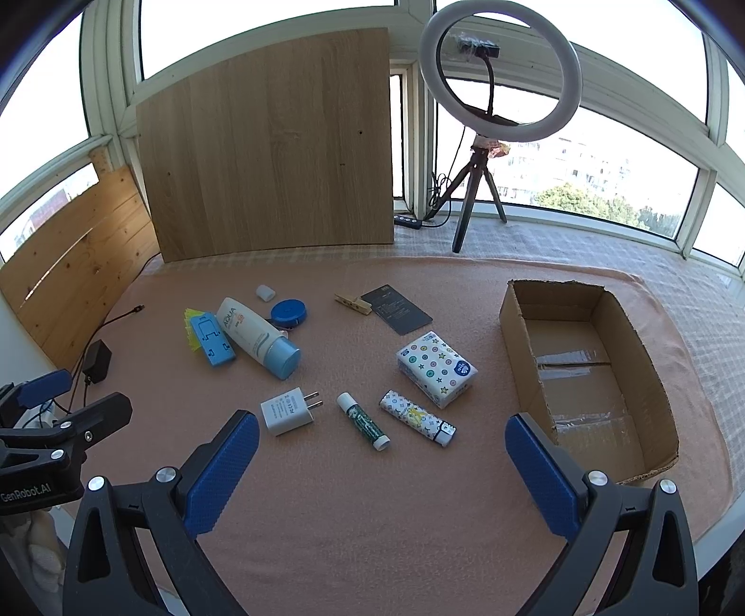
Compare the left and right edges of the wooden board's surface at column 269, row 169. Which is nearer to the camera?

The right edge.

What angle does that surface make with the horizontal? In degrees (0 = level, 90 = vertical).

79 deg.

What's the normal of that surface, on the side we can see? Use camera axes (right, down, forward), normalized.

[-0.09, 0.53, -0.84]

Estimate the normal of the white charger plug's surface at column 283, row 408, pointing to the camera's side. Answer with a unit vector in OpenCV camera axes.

[-0.09, -0.73, -0.67]

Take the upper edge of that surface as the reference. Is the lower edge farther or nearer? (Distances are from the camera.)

Nearer.

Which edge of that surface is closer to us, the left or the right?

The right edge.

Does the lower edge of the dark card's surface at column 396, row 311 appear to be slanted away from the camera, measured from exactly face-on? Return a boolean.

False

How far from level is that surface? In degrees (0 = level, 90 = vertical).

0 deg.

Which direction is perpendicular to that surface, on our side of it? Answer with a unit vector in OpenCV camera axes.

[-0.07, -0.73, -0.68]

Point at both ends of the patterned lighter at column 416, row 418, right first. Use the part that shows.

column 450, row 439 and column 382, row 396

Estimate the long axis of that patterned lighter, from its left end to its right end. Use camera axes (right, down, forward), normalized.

[0.77, 0.39, -0.50]

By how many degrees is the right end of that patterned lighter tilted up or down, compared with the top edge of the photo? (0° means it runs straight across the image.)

Down by 32 deg.

